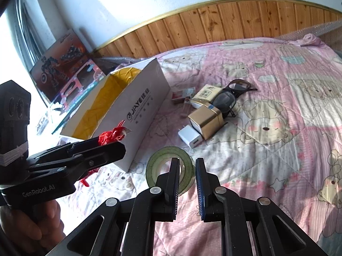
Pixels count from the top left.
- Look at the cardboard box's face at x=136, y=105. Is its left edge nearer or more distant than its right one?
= nearer
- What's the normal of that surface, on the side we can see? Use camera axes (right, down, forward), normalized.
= [0.86, 0.02, -0.50]
